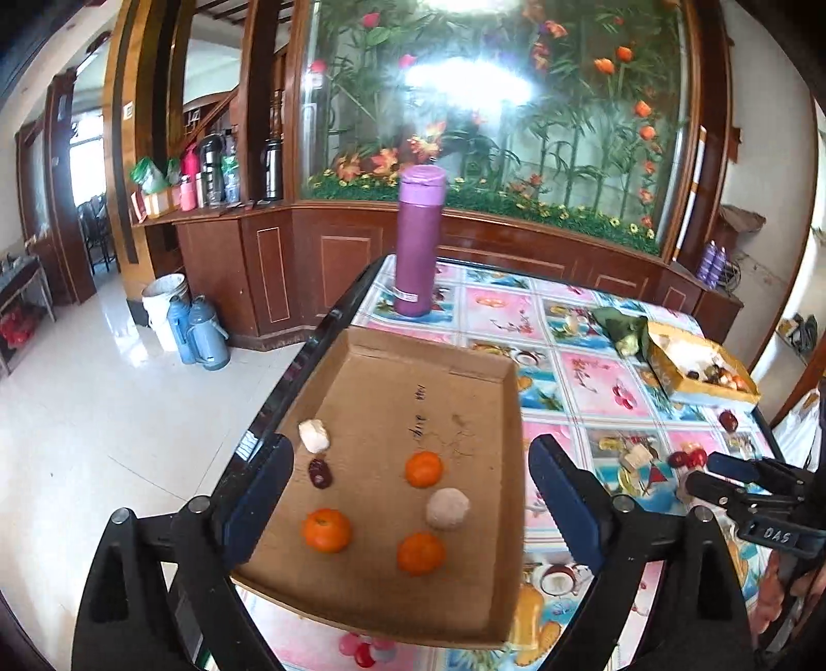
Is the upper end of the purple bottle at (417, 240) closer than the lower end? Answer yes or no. yes
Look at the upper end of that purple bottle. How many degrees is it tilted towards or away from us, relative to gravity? 1 degree away
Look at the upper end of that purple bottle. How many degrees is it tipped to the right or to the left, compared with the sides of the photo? 4 degrees right
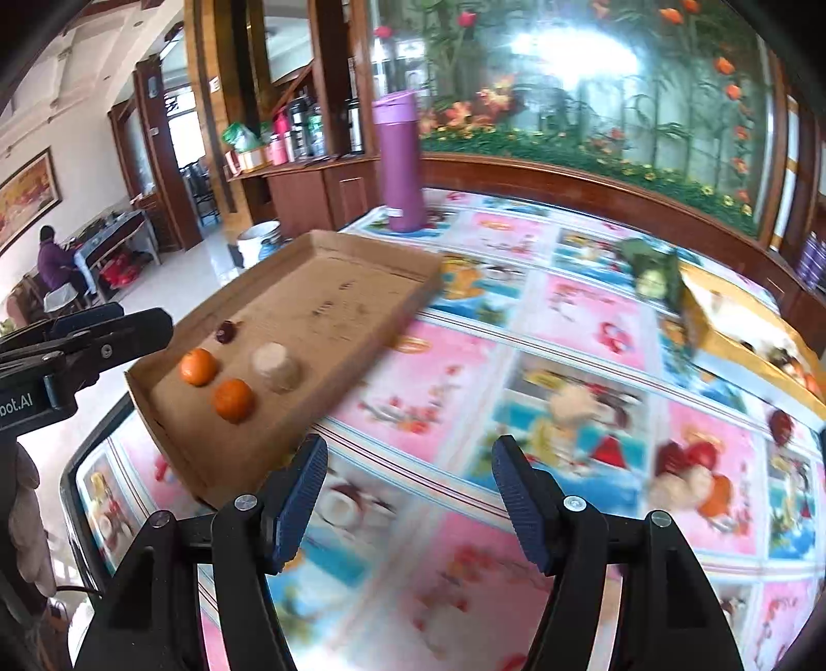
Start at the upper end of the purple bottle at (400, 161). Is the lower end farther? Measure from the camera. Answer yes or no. yes
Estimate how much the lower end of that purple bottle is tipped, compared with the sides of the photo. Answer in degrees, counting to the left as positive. -6
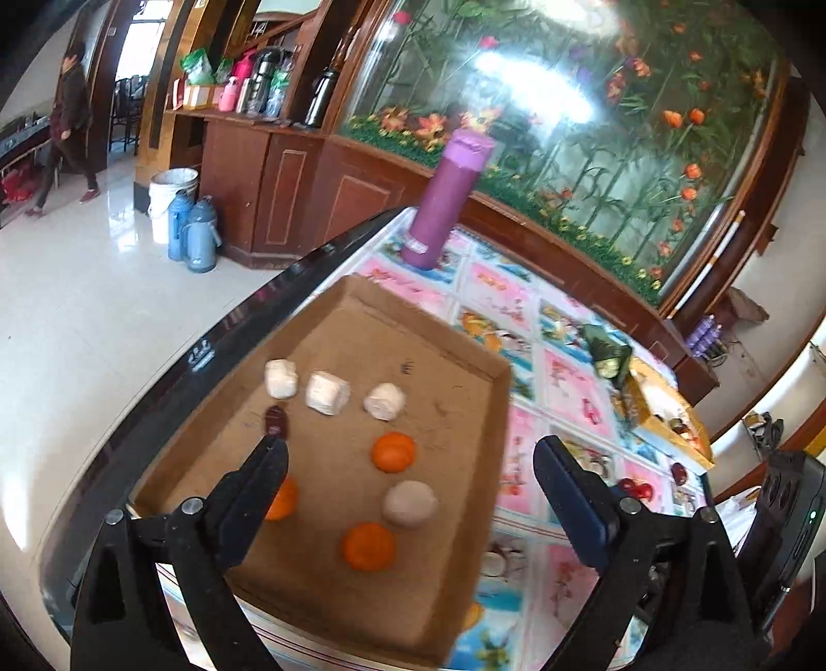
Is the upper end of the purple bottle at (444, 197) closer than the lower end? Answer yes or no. yes
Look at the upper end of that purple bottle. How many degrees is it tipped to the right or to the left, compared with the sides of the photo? 25 degrees right
